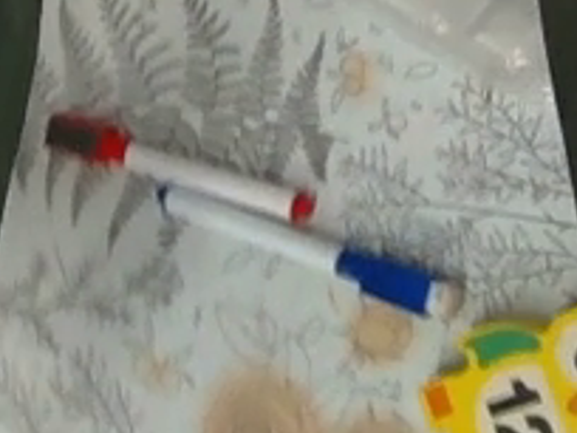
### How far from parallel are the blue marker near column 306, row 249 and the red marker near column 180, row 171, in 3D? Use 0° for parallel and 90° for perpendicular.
6 deg

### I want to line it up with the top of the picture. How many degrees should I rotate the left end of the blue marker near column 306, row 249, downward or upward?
turn it downward by 20 deg

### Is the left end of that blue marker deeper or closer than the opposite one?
deeper

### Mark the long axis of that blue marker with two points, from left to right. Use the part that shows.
column 157, row 193 and column 460, row 307

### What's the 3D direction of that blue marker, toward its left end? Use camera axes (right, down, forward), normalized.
(-0.85, -0.29, 0.44)

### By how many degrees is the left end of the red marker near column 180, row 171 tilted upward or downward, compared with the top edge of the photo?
upward by 19 deg

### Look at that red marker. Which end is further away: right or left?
the left end

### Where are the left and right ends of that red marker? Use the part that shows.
column 48, row 125 and column 312, row 216

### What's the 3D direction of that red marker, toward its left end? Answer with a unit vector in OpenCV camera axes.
(-0.89, -0.29, 0.34)

